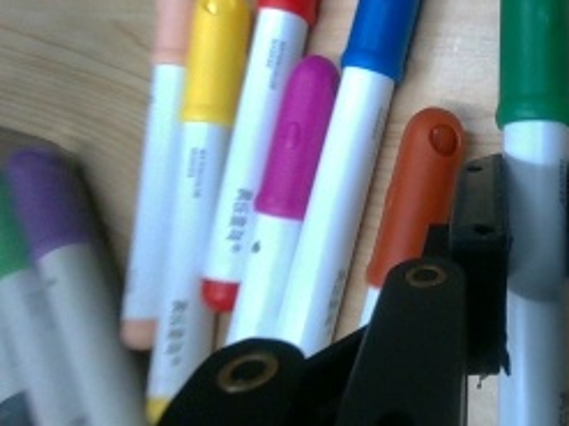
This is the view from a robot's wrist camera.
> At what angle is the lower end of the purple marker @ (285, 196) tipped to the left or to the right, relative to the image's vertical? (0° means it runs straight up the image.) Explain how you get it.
Ends: lower (249, 344); upper (319, 57)
Result: 14° to the left.
